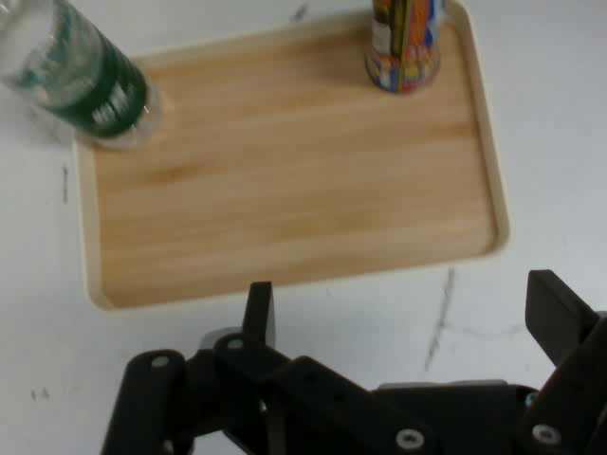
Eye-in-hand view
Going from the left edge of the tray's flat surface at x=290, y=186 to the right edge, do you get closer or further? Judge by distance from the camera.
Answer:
Closer
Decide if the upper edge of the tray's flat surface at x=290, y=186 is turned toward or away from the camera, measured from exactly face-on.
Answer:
Away
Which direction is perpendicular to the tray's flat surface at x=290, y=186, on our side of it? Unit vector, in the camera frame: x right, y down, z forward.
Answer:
x=-0.13, y=-0.13, z=-0.98
